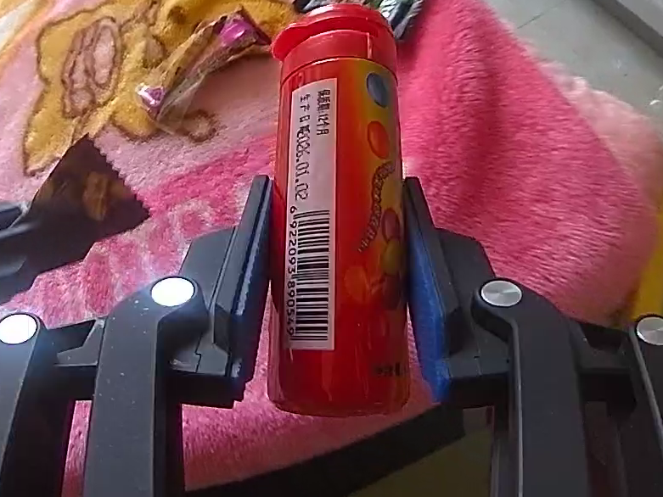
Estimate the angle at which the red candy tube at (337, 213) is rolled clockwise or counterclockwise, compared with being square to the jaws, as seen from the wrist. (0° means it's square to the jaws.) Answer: 2 degrees CCW.
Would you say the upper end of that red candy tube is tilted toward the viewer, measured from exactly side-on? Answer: No.
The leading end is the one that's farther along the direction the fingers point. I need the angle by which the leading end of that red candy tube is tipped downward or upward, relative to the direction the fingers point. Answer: 47 degrees up.
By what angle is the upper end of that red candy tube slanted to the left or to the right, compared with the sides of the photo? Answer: 1 degree left.
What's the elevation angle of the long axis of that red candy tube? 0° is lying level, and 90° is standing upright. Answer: 14 degrees.
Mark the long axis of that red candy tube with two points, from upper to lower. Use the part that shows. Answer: (332, 4) and (341, 418)
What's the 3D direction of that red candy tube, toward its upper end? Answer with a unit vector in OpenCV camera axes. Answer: [-0.02, -0.99, 0.14]
